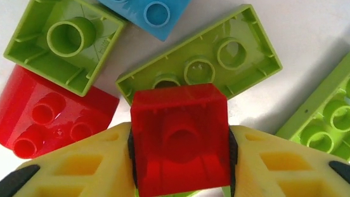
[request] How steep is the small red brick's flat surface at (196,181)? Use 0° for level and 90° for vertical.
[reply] 16 degrees.
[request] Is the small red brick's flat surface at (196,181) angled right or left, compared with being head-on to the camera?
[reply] Right.
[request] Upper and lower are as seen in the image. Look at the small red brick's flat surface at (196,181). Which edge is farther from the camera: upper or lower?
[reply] Lower.
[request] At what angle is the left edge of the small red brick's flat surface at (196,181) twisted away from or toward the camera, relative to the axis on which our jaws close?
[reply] Toward by 7 degrees.
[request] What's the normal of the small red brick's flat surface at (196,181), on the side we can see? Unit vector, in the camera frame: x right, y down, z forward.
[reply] (0.09, 0.13, -0.99)
